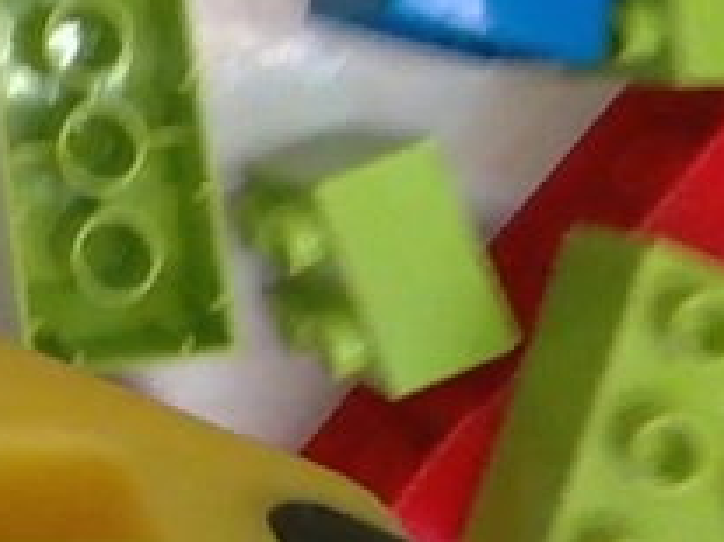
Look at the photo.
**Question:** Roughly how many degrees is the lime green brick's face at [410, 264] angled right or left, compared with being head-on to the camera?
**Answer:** 24° right

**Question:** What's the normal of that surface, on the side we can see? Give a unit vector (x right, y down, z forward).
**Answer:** x=0.37, y=0.12, z=-0.92

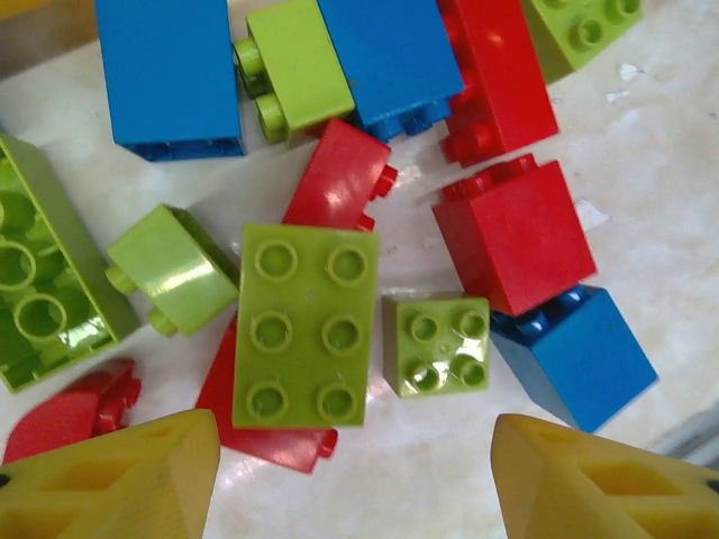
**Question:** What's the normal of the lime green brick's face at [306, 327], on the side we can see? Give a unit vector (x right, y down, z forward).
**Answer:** x=0.15, y=0.04, z=-0.99

